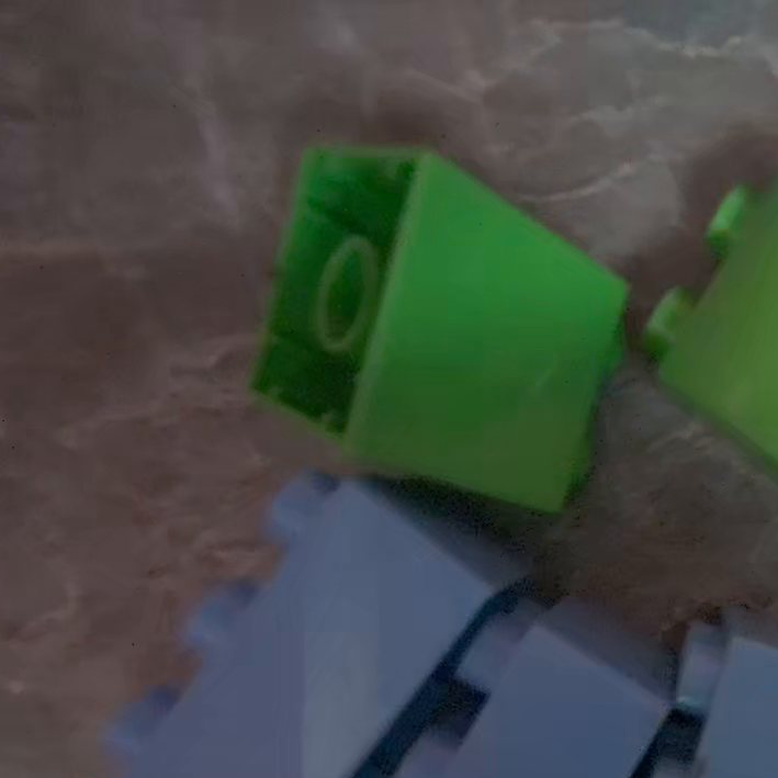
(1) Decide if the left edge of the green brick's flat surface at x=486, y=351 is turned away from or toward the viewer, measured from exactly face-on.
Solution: toward
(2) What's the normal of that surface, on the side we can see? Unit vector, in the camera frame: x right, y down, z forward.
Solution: [0.39, 0.15, -0.91]
